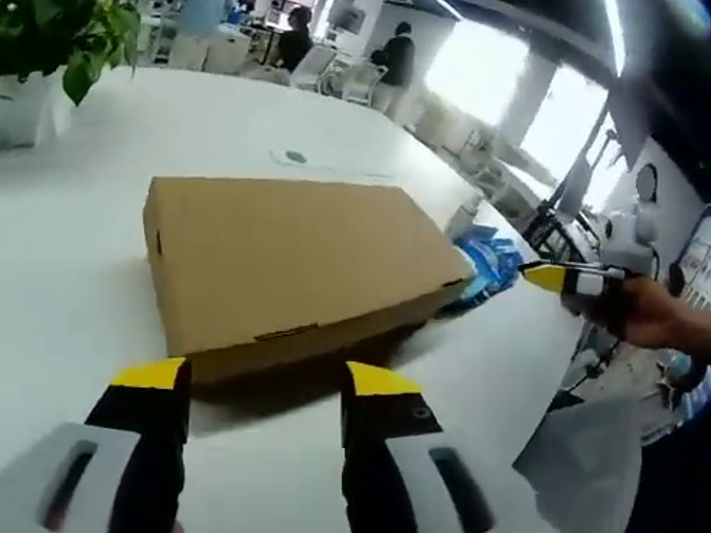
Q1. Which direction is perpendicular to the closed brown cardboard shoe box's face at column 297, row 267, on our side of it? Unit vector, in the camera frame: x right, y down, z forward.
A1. [0.46, -0.61, -0.65]

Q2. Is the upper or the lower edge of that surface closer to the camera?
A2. Lower

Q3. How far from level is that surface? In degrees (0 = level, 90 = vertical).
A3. 4 degrees

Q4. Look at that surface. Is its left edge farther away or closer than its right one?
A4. Closer

